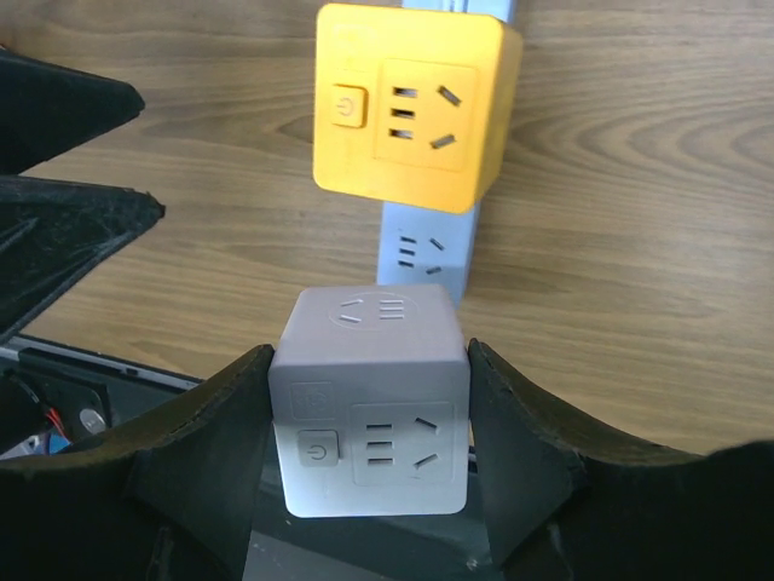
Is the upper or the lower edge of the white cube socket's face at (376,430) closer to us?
Upper
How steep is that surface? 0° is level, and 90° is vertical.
20 deg
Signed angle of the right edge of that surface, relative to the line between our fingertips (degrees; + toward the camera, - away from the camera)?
0
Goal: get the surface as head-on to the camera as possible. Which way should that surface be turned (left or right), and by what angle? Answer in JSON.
{"turn": "right", "degrees": 2}
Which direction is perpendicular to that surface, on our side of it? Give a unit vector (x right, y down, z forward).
x=-0.01, y=0.29, z=-0.96
